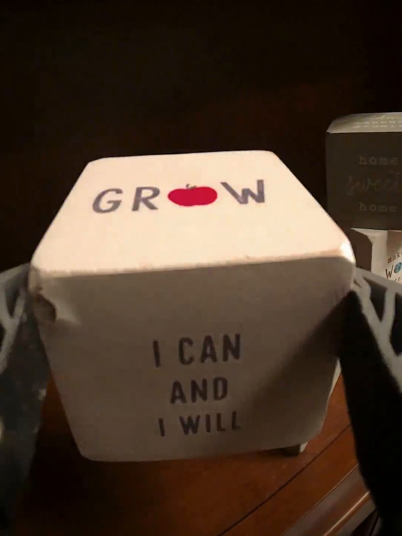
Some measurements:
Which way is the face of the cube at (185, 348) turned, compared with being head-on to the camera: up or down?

down

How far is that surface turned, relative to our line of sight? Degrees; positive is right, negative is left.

7

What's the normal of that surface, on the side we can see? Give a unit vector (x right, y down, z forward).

(0.12, 0.56, -0.82)

